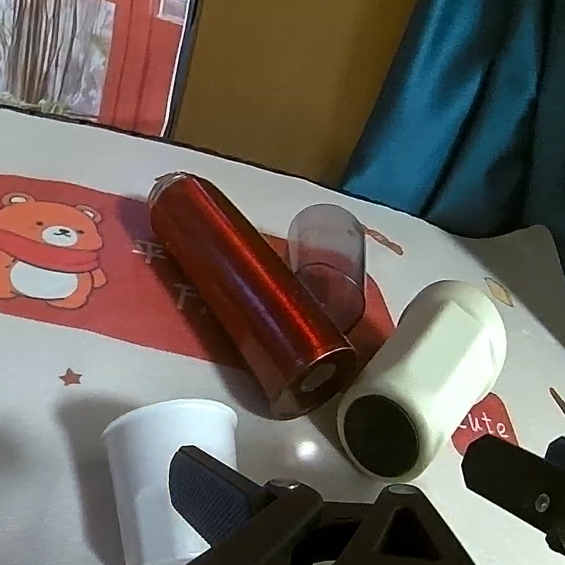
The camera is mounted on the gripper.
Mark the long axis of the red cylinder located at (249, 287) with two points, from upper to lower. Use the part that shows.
(163, 177) and (327, 401)
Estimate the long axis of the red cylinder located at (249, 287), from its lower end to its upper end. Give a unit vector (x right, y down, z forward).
x=-0.54, y=-0.66, z=0.53
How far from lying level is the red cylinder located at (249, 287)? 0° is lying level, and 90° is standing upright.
1 degree
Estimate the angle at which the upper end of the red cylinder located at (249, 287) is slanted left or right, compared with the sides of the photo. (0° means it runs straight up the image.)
left by 36 degrees
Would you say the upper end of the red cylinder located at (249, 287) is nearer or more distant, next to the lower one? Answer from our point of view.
more distant
